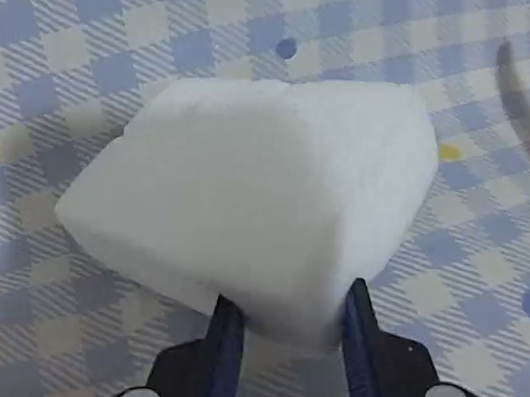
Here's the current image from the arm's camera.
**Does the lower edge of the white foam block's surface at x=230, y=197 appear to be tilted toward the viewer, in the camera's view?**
Yes.

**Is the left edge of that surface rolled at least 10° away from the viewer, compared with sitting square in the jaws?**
Yes.

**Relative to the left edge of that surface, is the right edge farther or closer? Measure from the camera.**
Closer.

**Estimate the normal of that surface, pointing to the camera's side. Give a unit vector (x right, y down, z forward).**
x=-0.36, y=-0.61, z=-0.70

